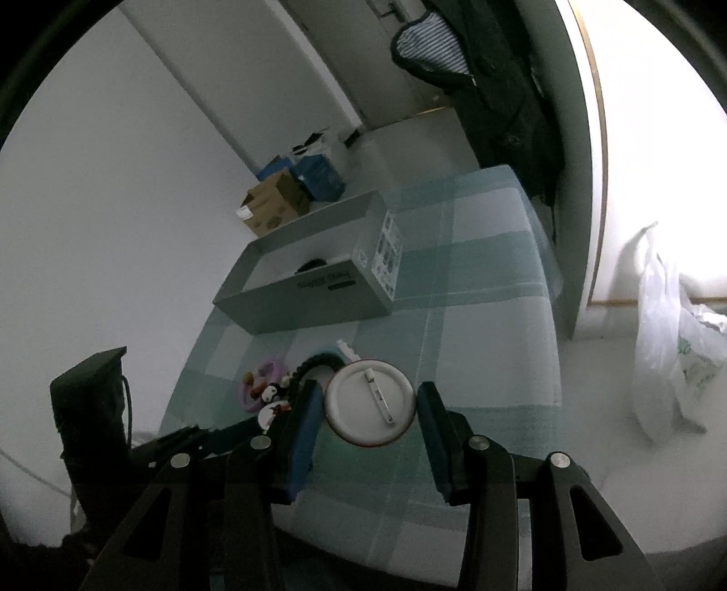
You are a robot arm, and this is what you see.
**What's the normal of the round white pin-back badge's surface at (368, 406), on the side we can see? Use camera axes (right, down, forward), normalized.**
[0.03, -0.55, -0.84]

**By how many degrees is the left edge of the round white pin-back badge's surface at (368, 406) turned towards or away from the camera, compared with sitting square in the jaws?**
3 deg towards

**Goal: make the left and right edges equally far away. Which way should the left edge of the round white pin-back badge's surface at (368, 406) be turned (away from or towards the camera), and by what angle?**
Turn it 3 deg away from the camera

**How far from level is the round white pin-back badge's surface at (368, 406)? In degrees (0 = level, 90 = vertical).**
32 deg

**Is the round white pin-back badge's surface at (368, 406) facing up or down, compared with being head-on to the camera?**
Up

